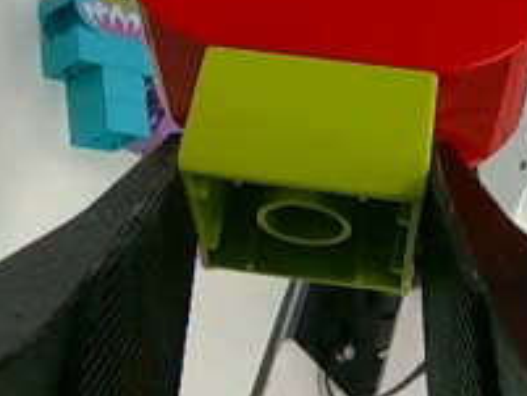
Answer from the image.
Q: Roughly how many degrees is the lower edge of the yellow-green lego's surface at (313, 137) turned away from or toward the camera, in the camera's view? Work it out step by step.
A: Normal (right, down, forward): x=-0.07, y=-0.35, z=-0.93
Result: Toward by 24°
